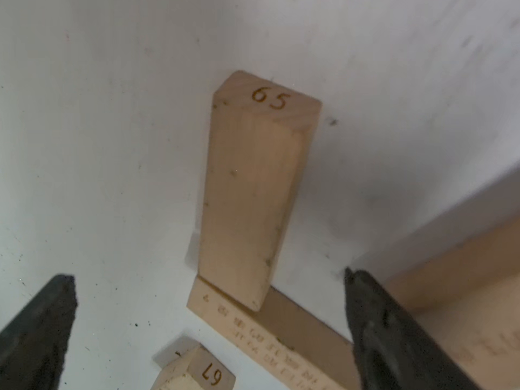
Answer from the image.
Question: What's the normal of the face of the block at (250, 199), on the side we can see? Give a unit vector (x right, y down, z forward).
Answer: [-0.41, 0.64, -0.65]

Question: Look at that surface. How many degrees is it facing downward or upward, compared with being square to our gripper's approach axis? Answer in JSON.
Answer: {"direction": "down", "degrees": 4}

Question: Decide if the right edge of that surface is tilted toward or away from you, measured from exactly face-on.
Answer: toward

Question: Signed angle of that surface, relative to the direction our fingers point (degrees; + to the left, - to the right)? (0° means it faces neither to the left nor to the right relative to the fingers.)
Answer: 30

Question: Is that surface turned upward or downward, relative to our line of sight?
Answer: down

